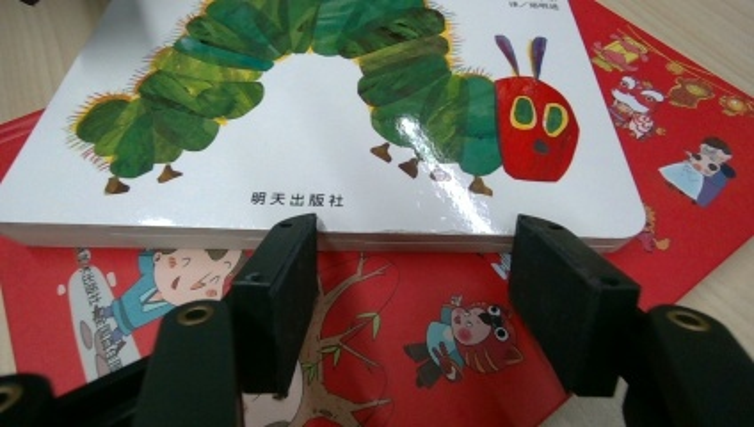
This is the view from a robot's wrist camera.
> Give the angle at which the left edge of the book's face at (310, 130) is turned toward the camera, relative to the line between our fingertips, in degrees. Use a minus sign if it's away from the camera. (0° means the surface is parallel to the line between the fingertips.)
0
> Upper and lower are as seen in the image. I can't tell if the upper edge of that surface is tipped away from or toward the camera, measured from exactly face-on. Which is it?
Away
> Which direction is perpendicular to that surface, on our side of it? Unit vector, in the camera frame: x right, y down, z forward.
[0.02, -0.48, -0.88]
